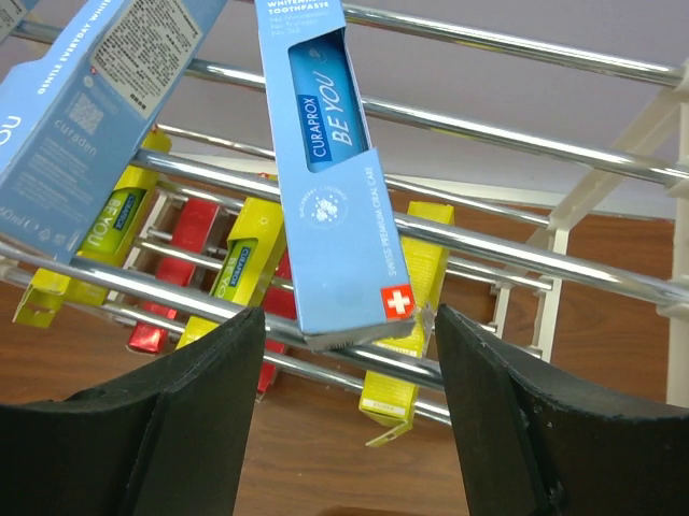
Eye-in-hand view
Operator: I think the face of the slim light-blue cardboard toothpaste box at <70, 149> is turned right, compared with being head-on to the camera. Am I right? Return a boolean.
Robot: true
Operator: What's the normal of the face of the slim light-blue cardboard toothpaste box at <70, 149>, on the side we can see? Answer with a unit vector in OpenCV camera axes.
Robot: x=0.91, y=0.16, z=-0.37
